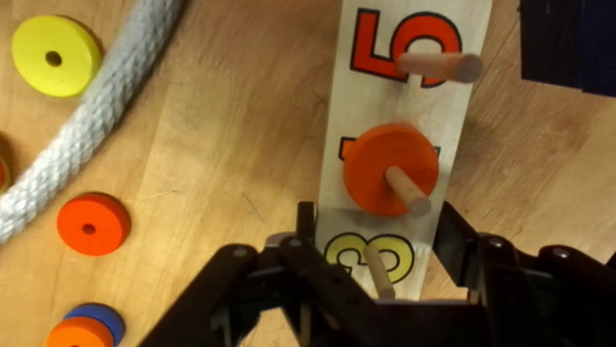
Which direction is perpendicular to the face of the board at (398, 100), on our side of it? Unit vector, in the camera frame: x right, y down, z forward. x=0.00, y=0.33, z=-0.94
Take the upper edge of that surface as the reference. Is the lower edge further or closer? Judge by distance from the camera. Further.
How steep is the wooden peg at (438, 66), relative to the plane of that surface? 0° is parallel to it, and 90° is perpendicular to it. 87°.
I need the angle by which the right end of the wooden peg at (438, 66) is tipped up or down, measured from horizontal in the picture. Down by 7°.
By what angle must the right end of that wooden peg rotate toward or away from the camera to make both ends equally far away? Turn it away from the camera by 68°.
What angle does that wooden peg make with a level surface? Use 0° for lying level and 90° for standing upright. 88°.
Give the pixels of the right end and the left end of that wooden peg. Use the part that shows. (482, 71) and (397, 61)
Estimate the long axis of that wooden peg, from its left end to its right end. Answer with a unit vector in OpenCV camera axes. x=0.06, y=0.33, z=-0.94
